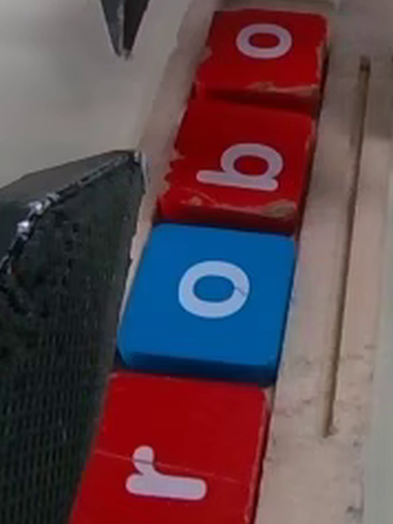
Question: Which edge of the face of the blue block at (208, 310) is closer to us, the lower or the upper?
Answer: Lower.

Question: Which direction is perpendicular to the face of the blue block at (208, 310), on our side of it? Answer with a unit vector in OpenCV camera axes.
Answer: x=-0.07, y=-0.59, z=-0.81

